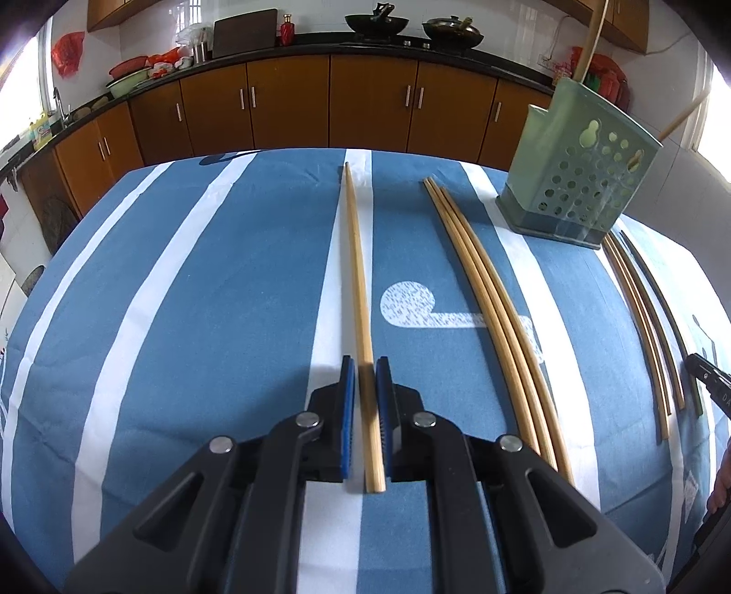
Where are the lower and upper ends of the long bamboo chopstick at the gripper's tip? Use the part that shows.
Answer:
(377,492) and (348,162)
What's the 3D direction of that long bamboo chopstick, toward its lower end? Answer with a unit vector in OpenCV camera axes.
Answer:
x=0.08, y=0.76, z=-0.64
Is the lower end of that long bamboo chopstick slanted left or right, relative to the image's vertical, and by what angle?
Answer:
5° right
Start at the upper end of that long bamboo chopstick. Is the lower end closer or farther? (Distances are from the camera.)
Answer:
closer
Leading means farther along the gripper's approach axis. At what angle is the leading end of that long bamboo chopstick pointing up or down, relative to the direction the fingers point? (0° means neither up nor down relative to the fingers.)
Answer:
35° up
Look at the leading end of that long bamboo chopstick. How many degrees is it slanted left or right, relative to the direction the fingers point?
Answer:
5° left
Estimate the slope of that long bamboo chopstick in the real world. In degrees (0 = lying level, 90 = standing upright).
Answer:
2°
